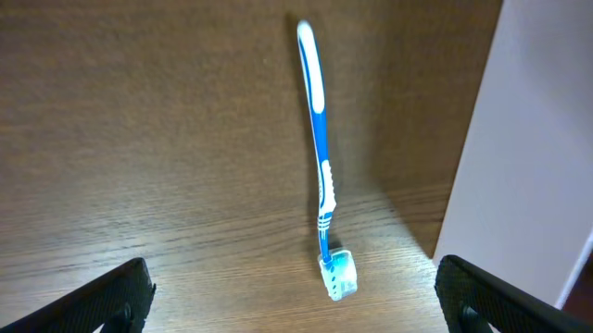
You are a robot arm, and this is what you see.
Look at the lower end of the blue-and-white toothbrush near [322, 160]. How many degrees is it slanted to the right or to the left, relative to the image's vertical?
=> 6 degrees right
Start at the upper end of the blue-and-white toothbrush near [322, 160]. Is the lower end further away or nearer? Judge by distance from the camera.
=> further away
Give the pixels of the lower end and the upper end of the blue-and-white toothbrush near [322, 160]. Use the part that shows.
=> [335, 300] and [307, 20]
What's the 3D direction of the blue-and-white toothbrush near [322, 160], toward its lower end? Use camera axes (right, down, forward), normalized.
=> (0.12, 0.92, 0.36)
